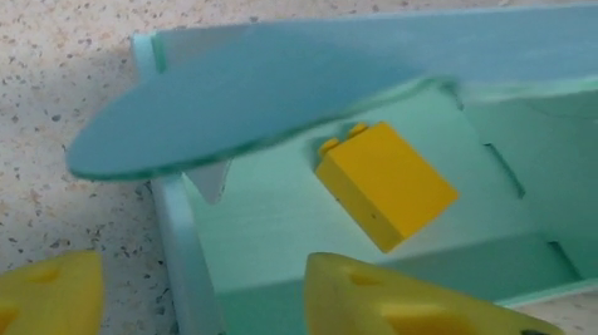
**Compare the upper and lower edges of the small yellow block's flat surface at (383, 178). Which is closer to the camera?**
Lower

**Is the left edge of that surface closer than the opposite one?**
Yes

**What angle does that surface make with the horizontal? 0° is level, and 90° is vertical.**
4°

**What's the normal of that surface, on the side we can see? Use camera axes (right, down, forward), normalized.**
(0.28, -0.47, -0.83)

